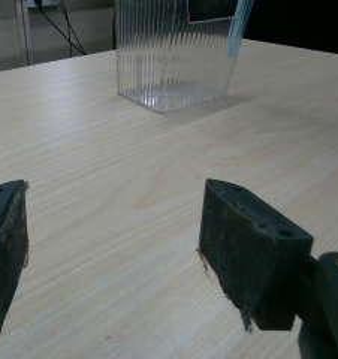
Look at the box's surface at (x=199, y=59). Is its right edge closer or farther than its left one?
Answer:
farther
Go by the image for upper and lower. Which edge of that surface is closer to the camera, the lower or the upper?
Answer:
upper
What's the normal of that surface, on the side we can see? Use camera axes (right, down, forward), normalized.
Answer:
x=0.66, y=0.51, z=-0.55
